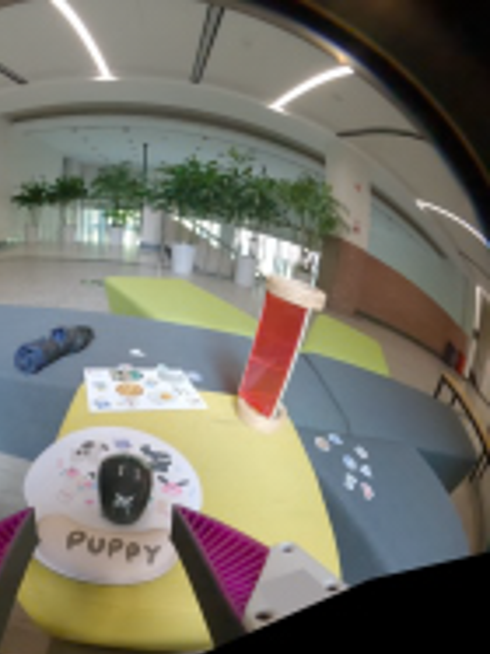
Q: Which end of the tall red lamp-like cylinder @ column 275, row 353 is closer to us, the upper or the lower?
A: upper
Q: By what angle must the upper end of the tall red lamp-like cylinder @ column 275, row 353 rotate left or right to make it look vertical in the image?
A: turn it left by 16 degrees
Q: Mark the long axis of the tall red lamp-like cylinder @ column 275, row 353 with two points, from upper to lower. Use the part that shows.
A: column 292, row 279 and column 250, row 426
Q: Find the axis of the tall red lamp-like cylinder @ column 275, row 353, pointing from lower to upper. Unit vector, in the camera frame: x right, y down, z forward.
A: x=0.22, y=-0.91, z=-0.35
